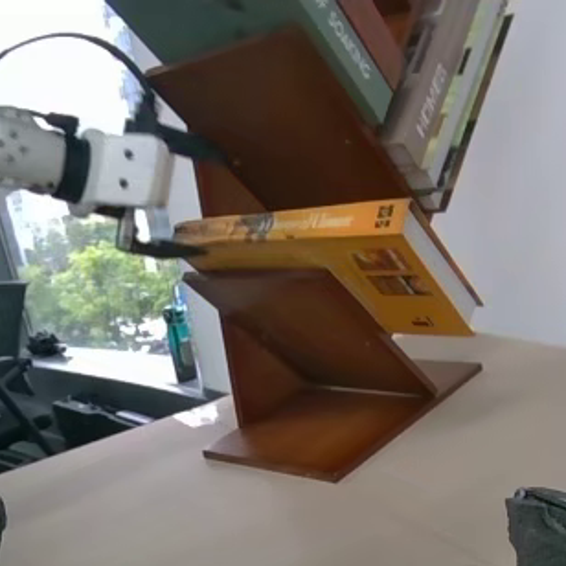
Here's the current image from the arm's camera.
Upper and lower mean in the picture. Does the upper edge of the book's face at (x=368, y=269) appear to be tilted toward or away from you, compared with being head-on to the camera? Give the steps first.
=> Normal (right, down, forward): x=-0.30, y=0.85, z=-0.44
Result: Toward me.
